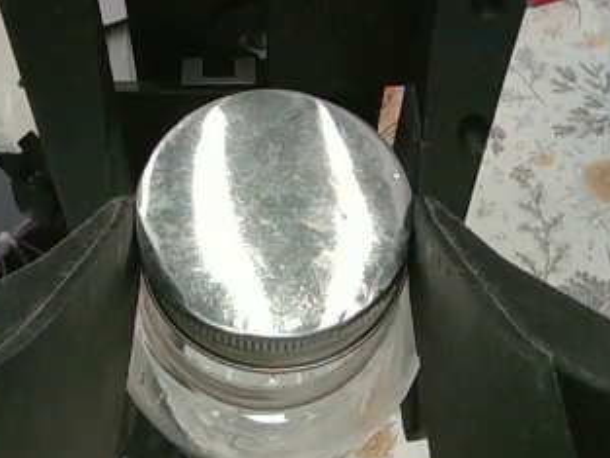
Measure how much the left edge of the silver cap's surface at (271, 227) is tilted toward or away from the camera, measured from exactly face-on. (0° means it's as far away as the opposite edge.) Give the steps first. Normal (right, down, forward): [0.04, -0.50, -0.87]
Result: 0°
